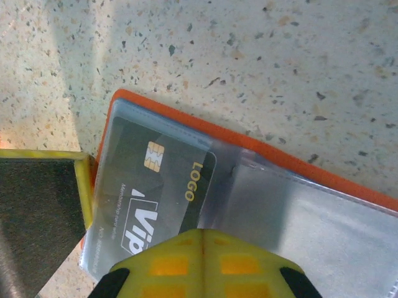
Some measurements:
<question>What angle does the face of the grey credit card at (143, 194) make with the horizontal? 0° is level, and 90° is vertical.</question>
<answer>2°.</answer>
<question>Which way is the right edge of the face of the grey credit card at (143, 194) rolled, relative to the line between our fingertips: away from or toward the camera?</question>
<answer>Toward.</answer>
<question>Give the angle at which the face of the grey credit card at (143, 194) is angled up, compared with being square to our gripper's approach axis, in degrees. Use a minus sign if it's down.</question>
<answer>22</answer>
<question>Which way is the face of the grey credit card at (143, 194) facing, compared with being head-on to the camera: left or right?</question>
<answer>Left.</answer>
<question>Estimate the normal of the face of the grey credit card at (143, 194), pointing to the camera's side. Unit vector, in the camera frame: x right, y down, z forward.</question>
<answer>[-0.45, 0.06, -0.89]</answer>
